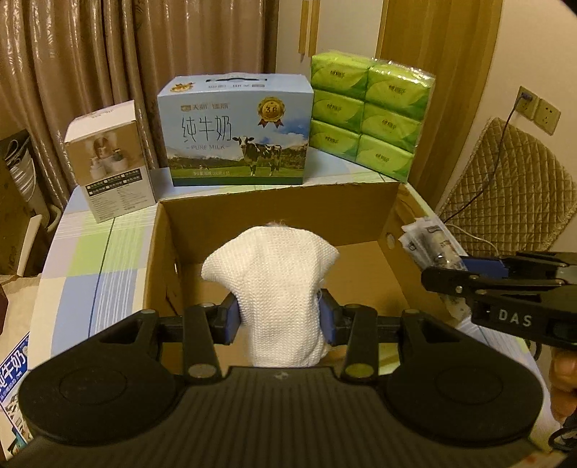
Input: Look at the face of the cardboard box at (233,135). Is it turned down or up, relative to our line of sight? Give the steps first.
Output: Normal (right, down, forward): [0.09, 0.72, -0.69]
Result: Down.
